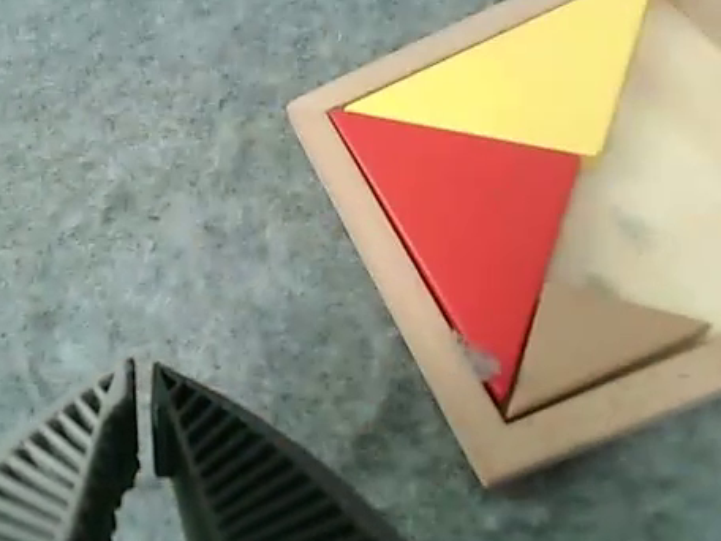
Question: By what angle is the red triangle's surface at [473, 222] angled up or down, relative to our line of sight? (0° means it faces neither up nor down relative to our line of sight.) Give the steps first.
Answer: Normal (right, down, forward): [-0.11, -0.44, -0.89]
Result: Up by 30°

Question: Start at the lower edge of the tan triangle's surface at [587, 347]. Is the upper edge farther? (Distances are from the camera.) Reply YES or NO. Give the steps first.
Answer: Normal (right, down, forward): [-0.09, -0.42, -0.90]
Result: YES

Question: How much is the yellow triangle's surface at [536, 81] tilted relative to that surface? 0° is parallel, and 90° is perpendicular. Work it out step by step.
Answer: Normal (right, down, forward): [-0.09, -0.45, -0.89]
Other normal: [-0.09, -0.42, -0.90]
Result: 2°

